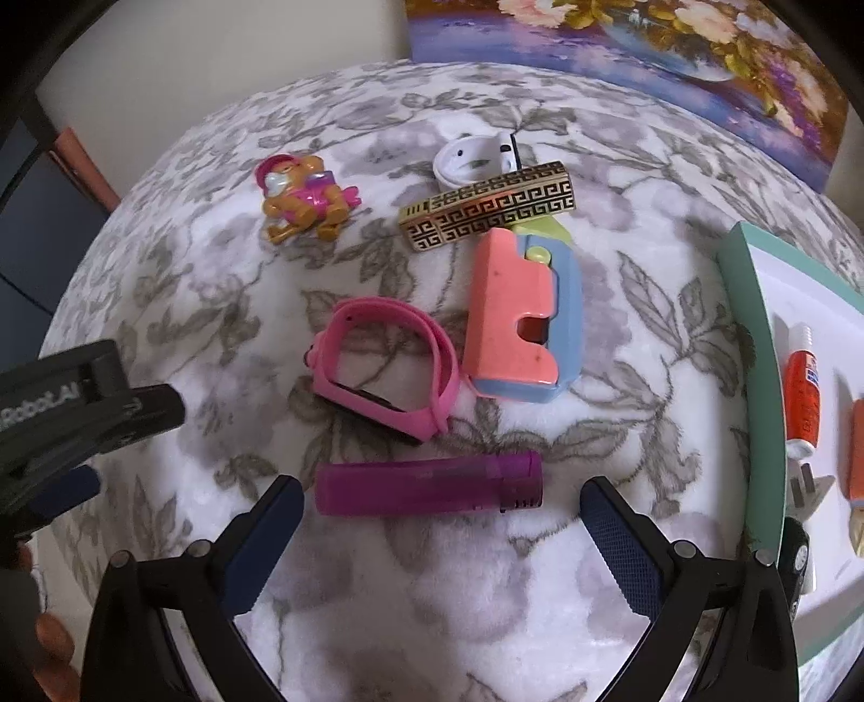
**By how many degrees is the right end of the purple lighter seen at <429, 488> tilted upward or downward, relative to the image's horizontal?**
2 deg up.

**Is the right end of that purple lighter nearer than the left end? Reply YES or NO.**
YES

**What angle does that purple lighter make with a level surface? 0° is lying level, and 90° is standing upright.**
1 deg.

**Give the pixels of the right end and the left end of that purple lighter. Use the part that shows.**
<543, 479> and <315, 488>

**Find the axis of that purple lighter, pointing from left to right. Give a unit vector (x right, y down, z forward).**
(0.99, -0.09, -0.10)

